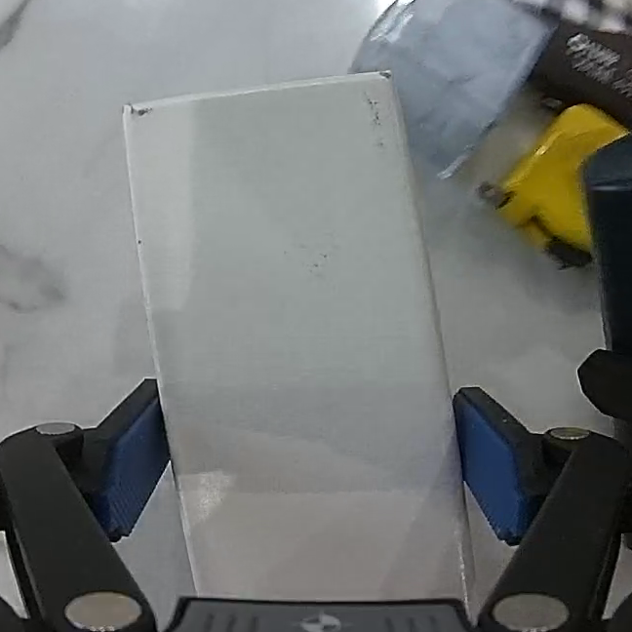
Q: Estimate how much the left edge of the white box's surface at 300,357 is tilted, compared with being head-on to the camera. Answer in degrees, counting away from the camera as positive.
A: 0
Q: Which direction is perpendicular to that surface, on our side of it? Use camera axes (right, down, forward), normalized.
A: (0.03, -0.01, -1.00)
